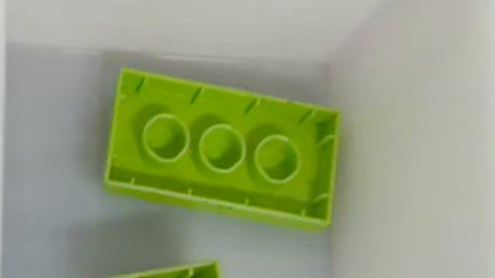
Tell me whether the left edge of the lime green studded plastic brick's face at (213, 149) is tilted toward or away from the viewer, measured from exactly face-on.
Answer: toward
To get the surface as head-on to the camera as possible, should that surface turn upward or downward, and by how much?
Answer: turn it down by 11°
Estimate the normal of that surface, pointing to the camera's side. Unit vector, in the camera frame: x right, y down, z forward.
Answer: x=0.31, y=-0.18, z=-0.93
